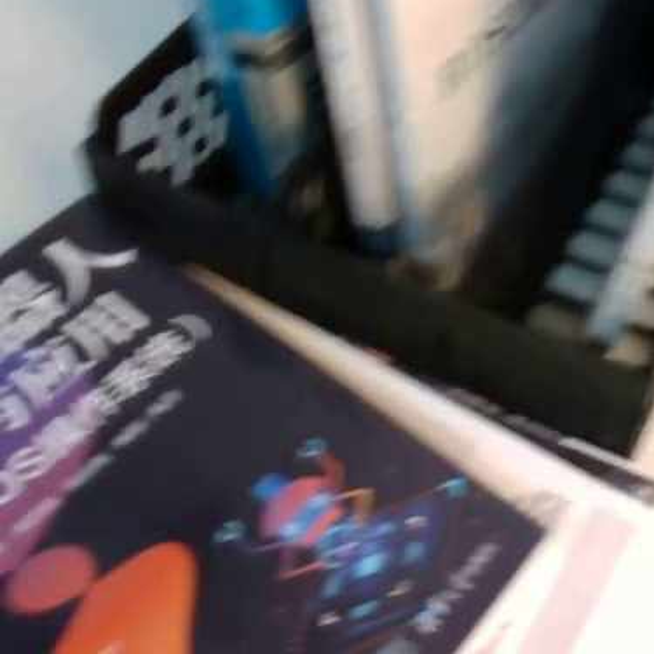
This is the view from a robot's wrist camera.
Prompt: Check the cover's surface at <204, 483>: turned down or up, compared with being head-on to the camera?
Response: up

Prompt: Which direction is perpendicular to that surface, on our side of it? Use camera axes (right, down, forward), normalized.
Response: [-0.07, -0.55, -0.83]

